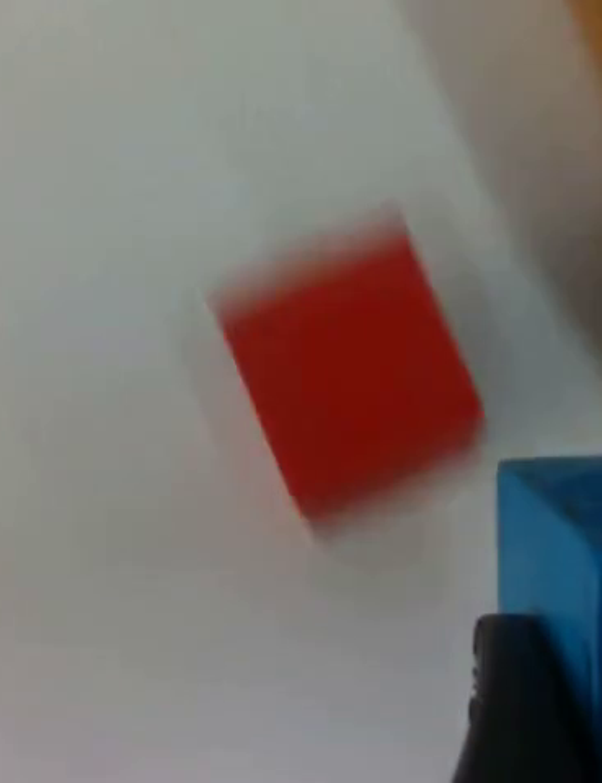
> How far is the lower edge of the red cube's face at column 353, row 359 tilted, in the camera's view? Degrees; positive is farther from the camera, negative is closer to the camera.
-8
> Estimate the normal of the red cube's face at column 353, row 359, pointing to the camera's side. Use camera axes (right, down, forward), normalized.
(-0.15, -0.10, -0.98)
